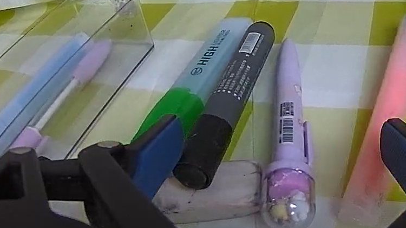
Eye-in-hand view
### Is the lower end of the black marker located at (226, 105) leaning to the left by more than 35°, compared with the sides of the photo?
no

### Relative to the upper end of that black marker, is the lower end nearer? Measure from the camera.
yes

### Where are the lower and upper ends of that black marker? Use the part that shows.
(187, 187) and (265, 22)

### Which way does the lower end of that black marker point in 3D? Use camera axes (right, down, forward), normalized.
x=-0.34, y=0.63, z=-0.70

